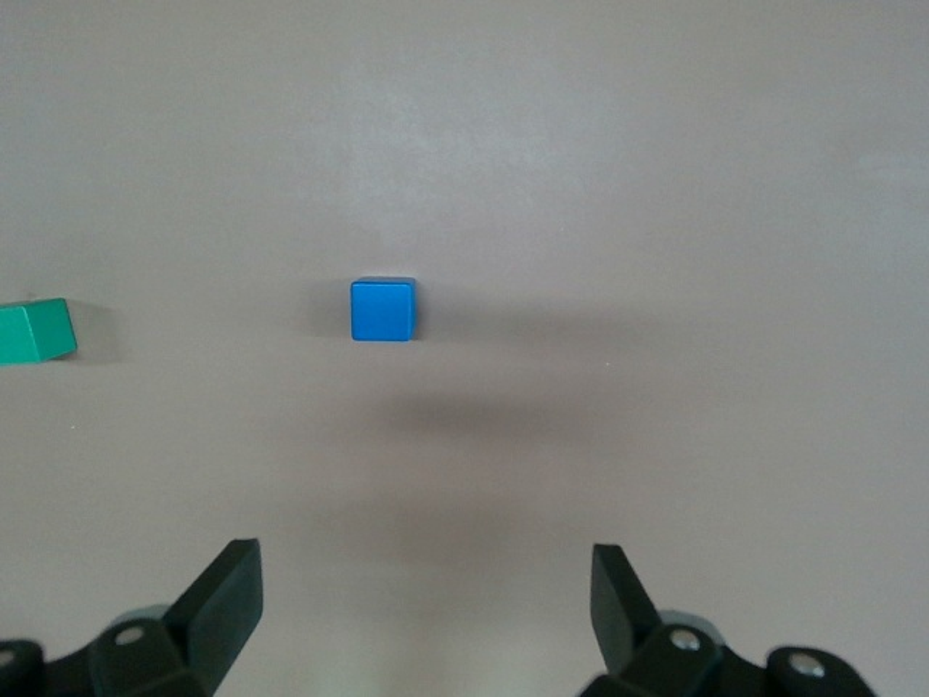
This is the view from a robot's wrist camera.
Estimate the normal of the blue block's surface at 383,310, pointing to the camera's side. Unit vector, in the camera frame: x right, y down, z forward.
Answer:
(-0.04, 0.21, -0.98)
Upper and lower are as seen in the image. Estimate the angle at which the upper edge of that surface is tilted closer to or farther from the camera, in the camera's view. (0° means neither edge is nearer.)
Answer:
9° closer to the camera
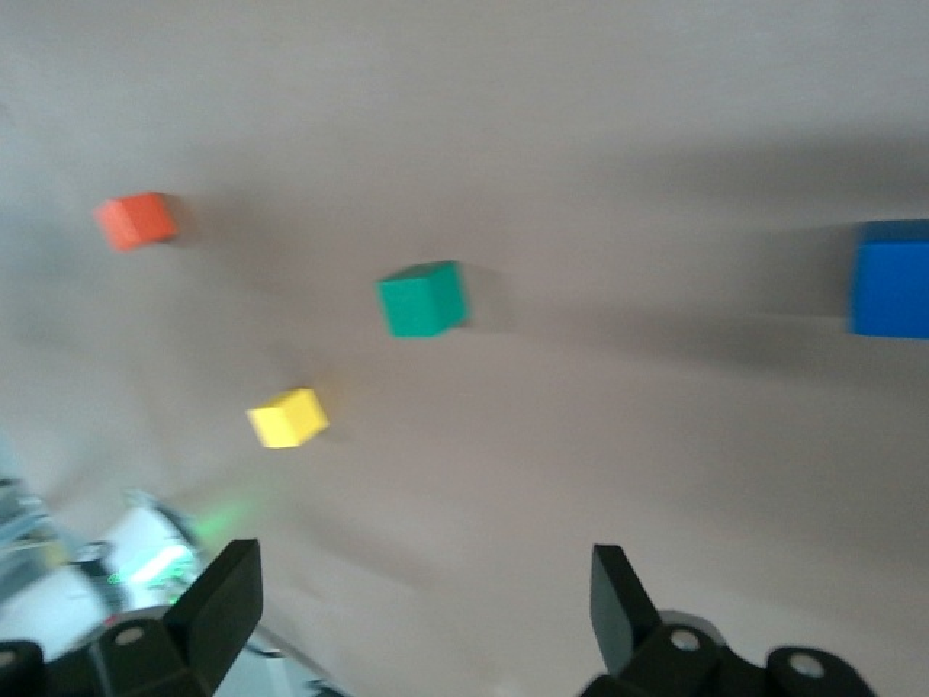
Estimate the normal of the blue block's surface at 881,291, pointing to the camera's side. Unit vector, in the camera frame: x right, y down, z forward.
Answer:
(-0.53, 0.37, -0.76)
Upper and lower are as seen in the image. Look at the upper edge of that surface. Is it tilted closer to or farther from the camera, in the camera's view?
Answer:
closer to the camera
